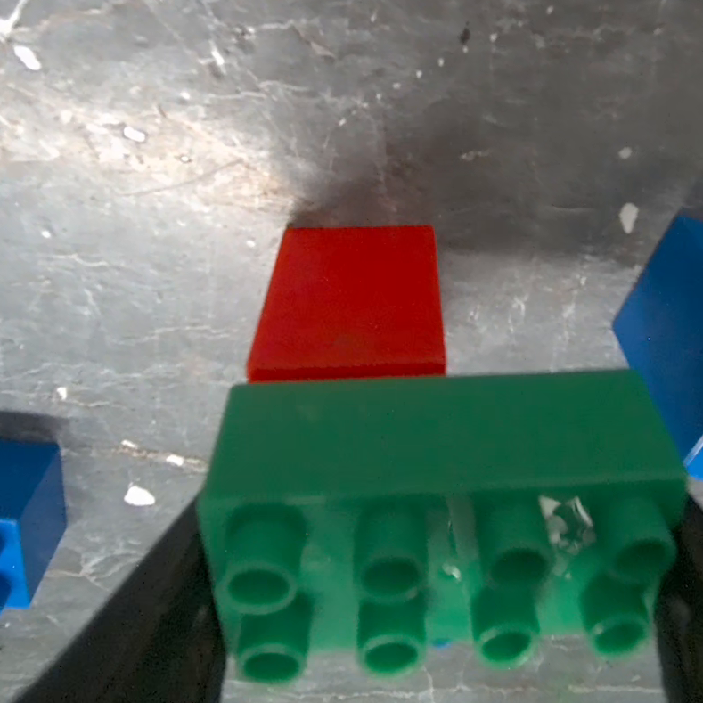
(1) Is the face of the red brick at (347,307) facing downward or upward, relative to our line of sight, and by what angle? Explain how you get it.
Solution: Normal (right, down, forward): (-0.06, -0.69, -0.72)
Result: 47 deg upward
